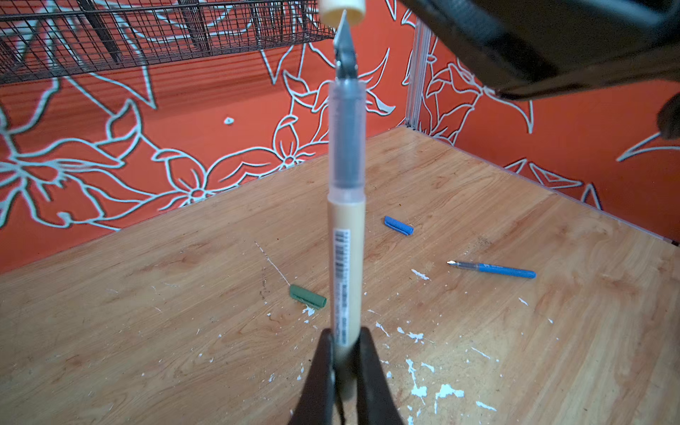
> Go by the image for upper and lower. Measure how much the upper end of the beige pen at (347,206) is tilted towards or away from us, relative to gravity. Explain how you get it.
Ends: upper (348,15); lower (346,399)
Axis, lower to upper (right, down, forward): (0.00, -0.95, -0.31)
Up: (-0.06, -0.76, -0.65)
Result: 22° away from us.
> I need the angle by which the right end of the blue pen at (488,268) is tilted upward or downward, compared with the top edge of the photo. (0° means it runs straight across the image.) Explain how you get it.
Ends: right (536,275); left (447,262)
Result: 8° downward.
